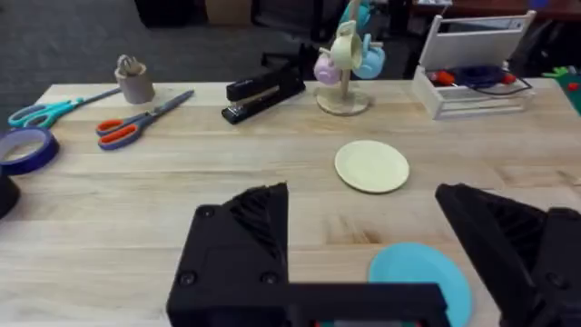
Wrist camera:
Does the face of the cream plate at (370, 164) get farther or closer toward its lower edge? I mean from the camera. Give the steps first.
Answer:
Normal (right, down, forward): [-0.04, -0.69, -0.72]
Result: closer
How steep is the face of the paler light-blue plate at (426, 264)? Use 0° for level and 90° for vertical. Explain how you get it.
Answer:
Normal (right, down, forward): [-0.03, -0.69, -0.72]
Up: [0.00, -0.71, -0.71]
Result: 2°
